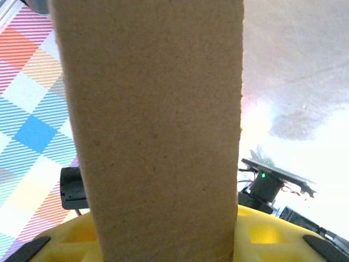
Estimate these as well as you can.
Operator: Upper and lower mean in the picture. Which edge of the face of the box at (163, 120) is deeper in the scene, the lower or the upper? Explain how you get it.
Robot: Normal (right, down, forward): (0.21, 0.24, -0.95)
Result: lower
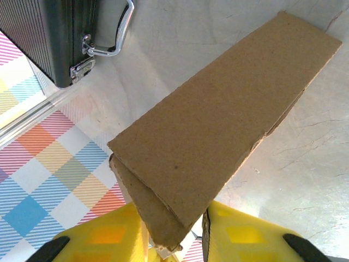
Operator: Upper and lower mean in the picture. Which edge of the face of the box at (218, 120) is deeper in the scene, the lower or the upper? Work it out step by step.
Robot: Normal (right, down, forward): (0.04, -0.48, -0.88)
Result: upper
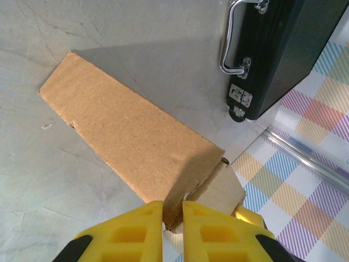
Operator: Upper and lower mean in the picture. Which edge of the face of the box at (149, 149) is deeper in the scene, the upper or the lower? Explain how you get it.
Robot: Normal (right, down, forward): (-0.23, -0.38, -0.90)
Result: upper
